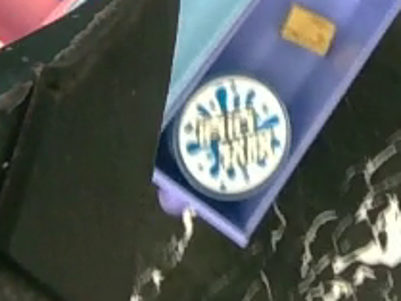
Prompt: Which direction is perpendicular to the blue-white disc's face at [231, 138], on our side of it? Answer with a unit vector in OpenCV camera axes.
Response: (0.13, 0.12, -0.98)

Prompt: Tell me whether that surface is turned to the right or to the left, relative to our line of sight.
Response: Right.

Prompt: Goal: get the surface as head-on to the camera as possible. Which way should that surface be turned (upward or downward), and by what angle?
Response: Turn it up by 6°.

